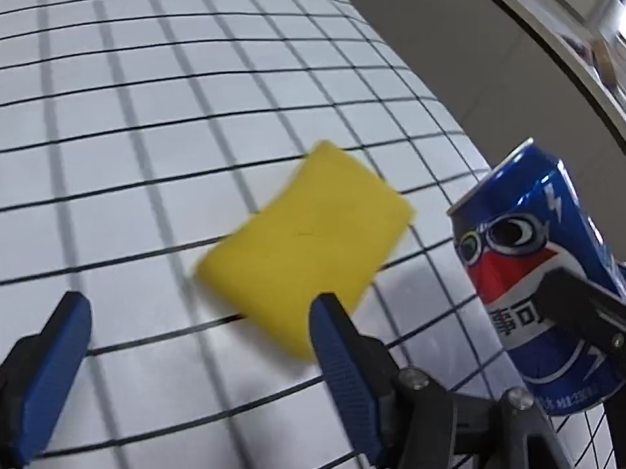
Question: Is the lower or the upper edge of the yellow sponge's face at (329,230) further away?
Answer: the upper edge

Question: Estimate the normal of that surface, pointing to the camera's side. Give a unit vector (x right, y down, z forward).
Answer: (0.39, -0.42, -0.82)

